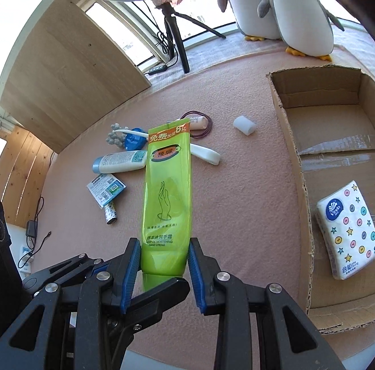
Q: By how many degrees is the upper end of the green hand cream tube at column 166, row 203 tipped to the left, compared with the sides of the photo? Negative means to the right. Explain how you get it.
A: Ends: upper column 170, row 115; lower column 162, row 292
Result: -3
